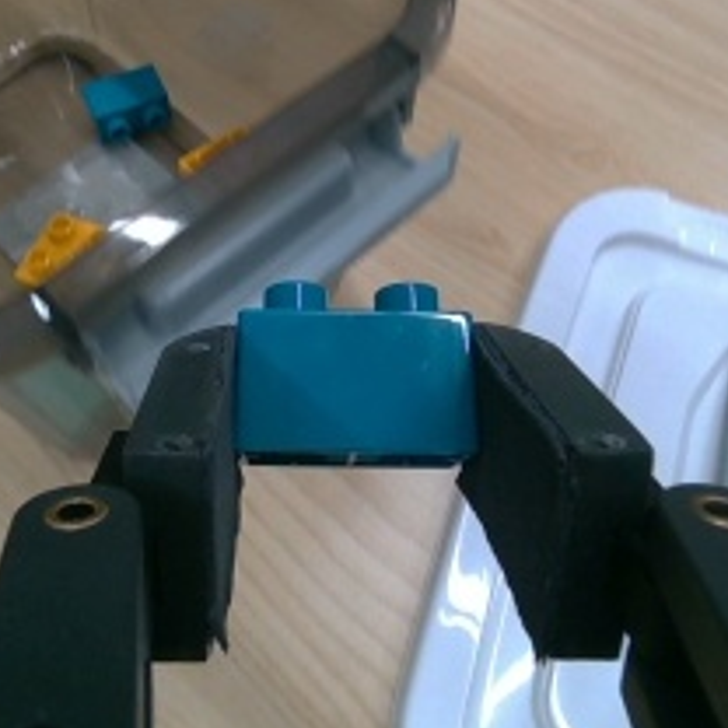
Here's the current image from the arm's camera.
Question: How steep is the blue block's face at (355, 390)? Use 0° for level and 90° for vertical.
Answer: 14°.

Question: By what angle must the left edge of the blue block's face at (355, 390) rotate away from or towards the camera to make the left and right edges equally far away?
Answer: Turn it 3° away from the camera.

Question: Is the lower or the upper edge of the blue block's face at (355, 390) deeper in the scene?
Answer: Upper.

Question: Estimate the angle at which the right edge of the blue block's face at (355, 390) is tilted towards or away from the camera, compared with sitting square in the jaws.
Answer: 3° towards.

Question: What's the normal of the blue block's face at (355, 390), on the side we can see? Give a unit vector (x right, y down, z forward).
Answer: [0.05, -0.18, -0.98]

